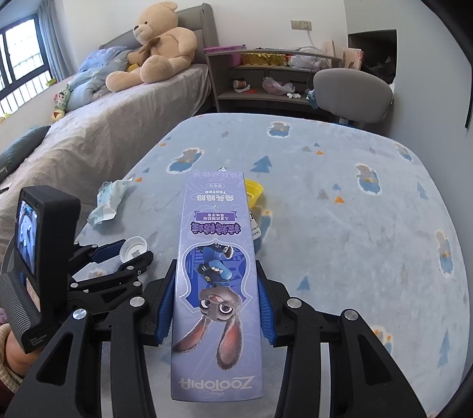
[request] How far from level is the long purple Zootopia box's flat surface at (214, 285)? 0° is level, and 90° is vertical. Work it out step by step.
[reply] Normal (right, down, forward): x=0.08, y=-0.61, z=-0.79
Up: x=-0.07, y=-0.67, z=-0.74
Result: 10°.
